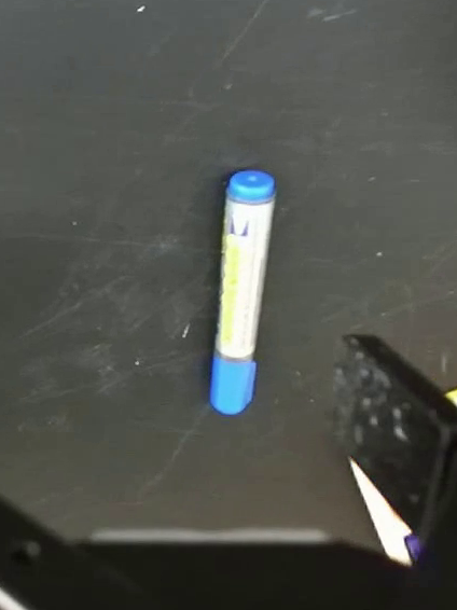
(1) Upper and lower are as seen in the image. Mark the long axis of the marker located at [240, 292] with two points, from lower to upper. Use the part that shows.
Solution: [229, 414] and [252, 170]
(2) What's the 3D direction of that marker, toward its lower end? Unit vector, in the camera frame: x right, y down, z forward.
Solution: x=-0.06, y=0.75, z=0.66
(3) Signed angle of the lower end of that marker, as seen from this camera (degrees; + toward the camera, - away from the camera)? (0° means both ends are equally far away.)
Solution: -41
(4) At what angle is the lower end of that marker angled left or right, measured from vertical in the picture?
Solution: 5° left.
